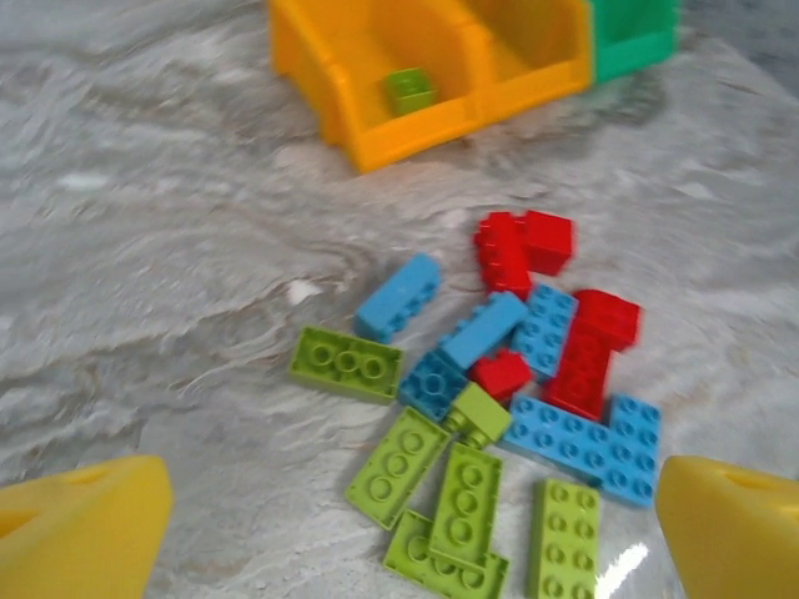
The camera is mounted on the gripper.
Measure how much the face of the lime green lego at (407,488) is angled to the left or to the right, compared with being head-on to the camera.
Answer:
8° to the right
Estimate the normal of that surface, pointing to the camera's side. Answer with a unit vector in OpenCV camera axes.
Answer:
(0.13, -0.44, -0.89)
